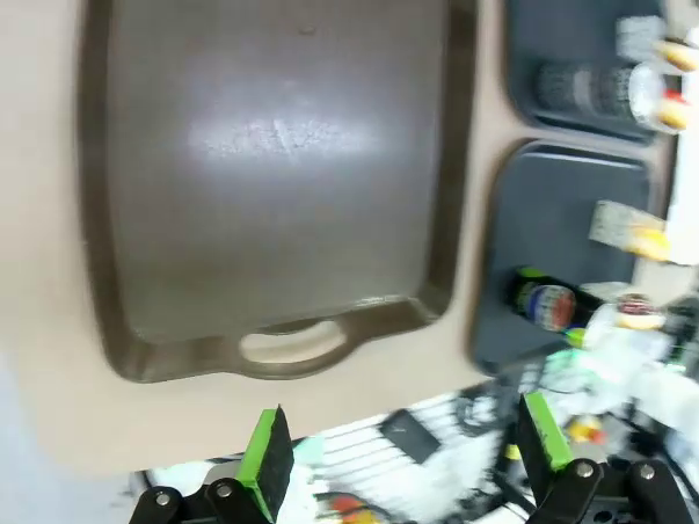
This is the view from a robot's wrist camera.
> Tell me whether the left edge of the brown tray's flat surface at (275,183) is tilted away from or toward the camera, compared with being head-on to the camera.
Toward.
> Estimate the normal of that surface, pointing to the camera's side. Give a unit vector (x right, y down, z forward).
[0.40, 0.30, -0.87]
